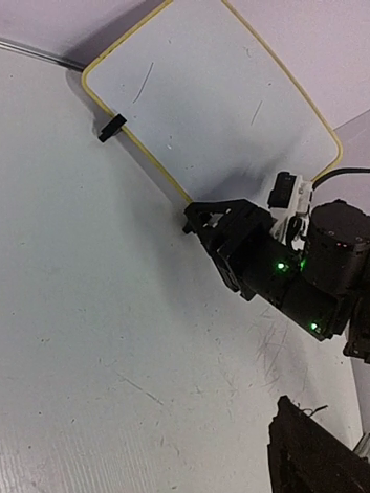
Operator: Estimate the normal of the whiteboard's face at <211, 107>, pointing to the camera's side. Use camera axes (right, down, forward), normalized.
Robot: (0.06, 0.31, -0.95)
